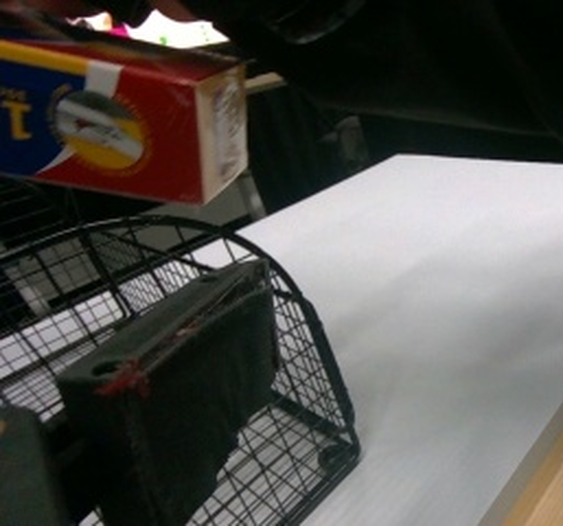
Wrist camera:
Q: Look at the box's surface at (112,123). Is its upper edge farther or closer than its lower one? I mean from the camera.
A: Closer.
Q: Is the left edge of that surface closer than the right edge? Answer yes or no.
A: No.
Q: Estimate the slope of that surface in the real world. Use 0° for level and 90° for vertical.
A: 90 degrees.
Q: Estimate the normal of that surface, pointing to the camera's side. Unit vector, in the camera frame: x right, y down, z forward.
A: x=-0.33, y=0.48, z=-0.81
